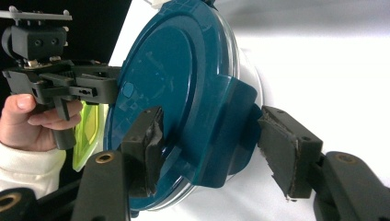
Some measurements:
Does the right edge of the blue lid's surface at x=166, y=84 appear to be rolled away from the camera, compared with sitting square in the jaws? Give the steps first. Normal (right, down, forward): x=-0.73, y=-0.24, z=-0.64
Line between the fingertips: x=1.00, y=0.01, z=0.01
Result: Nope
